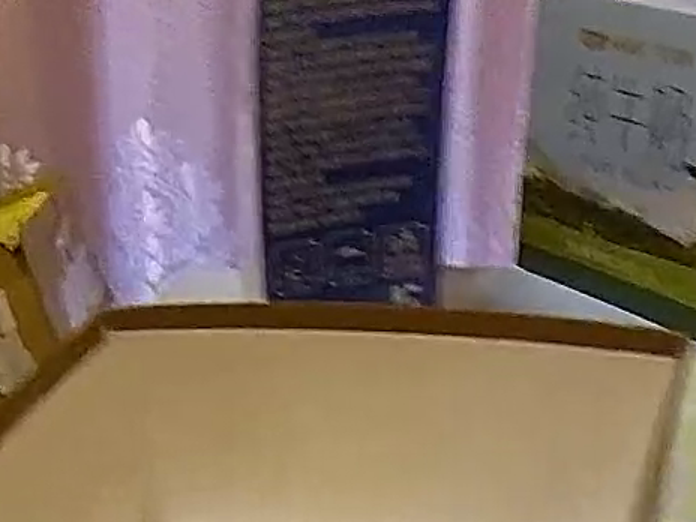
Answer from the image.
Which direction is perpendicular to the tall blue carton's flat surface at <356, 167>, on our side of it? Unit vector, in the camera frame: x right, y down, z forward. (0.16, 0.36, -0.92)
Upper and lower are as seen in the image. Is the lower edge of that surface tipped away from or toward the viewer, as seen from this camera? away
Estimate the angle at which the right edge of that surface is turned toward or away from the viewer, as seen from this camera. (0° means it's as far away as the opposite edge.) away by 9 degrees
